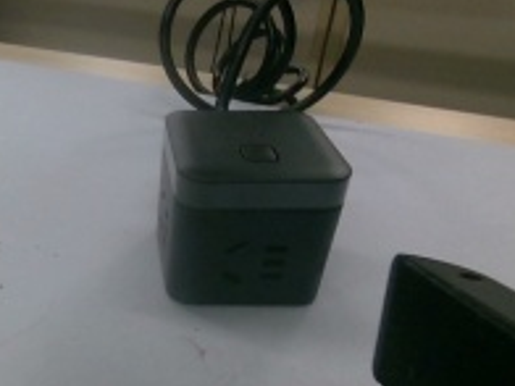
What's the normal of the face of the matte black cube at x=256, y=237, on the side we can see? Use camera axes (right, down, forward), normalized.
[0.21, 0.50, -0.84]

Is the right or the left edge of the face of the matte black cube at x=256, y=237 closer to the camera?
Left.

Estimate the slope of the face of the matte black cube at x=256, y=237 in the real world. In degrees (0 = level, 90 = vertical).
89 degrees.

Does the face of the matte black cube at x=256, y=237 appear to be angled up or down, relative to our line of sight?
Down.

